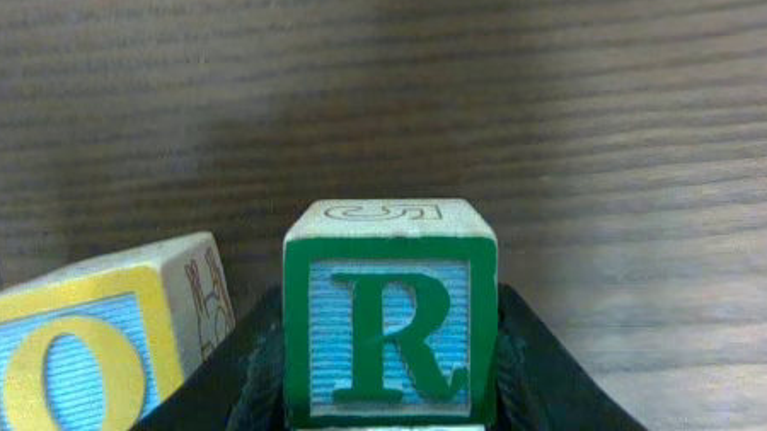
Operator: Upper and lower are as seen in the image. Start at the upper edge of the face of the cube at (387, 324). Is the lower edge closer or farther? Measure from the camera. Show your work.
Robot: Normal (right, down, forward): (0.03, 0.09, -1.00)
Result: Farther.
